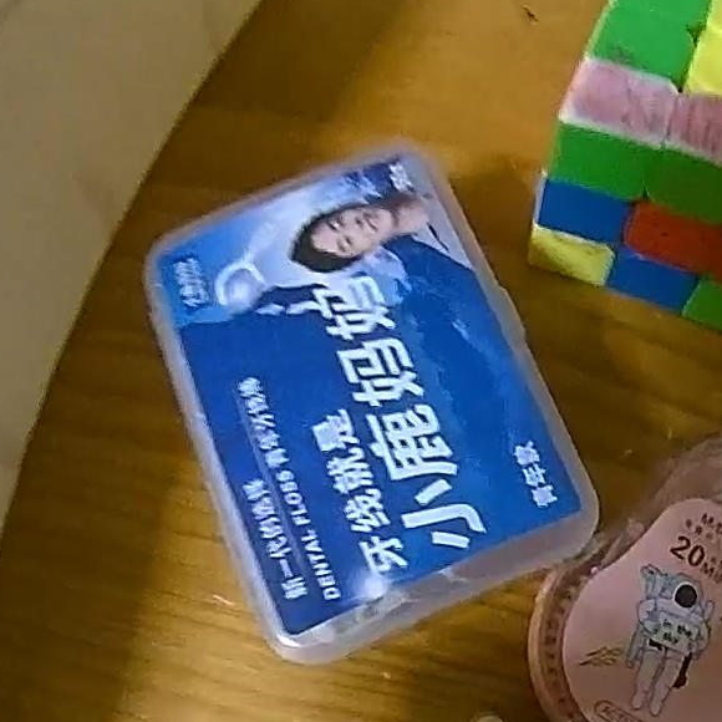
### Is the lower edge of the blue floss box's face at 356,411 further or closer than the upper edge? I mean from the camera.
closer

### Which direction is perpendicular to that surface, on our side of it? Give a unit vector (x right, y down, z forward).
x=-0.12, y=-0.38, z=-0.92

